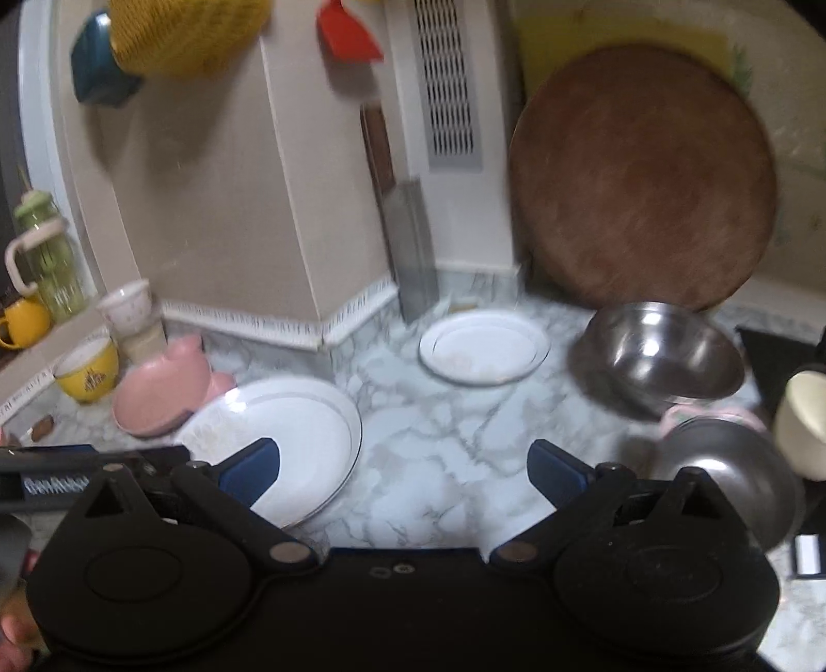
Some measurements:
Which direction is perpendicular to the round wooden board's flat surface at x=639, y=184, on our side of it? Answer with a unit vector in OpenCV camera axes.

x=-0.37, y=0.54, z=-0.76

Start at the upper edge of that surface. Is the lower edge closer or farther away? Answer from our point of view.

Farther away

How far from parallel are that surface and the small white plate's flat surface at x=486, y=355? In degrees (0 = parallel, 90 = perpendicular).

87°

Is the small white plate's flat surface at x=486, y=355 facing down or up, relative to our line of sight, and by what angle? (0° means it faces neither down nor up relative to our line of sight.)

57° up

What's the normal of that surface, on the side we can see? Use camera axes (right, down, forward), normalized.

x=-0.10, y=-0.86, z=-0.49

